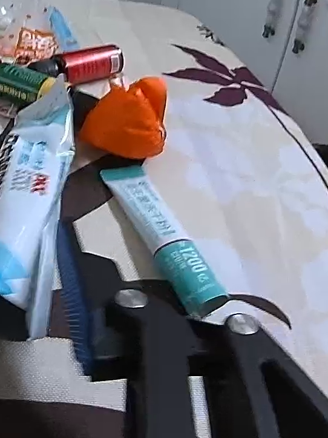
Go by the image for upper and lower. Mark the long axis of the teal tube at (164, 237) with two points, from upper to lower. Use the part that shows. (115, 161) and (210, 314)
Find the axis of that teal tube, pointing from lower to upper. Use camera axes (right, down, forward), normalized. [-0.43, -0.63, 0.64]
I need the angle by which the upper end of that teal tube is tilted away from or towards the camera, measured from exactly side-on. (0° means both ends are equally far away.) away by 40 deg
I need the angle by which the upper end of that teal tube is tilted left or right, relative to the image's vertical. left by 32 deg
